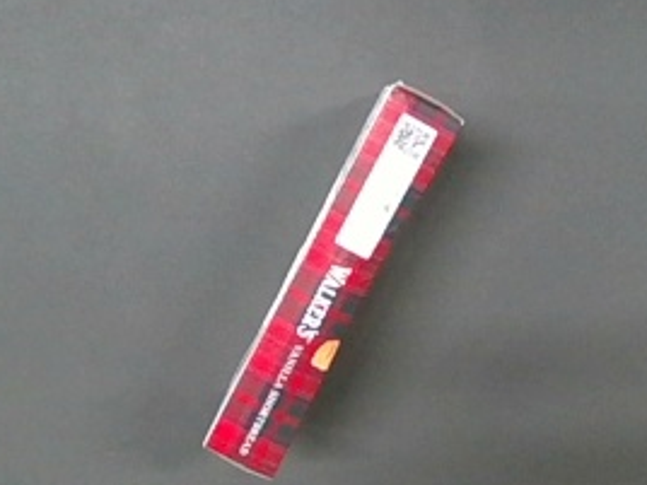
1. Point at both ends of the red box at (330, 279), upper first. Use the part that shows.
(424, 94) and (235, 464)
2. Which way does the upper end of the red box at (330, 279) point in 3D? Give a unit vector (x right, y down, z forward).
x=0.44, y=-0.88, z=-0.17
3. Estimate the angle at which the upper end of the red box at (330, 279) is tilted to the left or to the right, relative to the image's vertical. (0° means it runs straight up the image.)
27° to the right
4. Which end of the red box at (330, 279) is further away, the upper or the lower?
The lower end
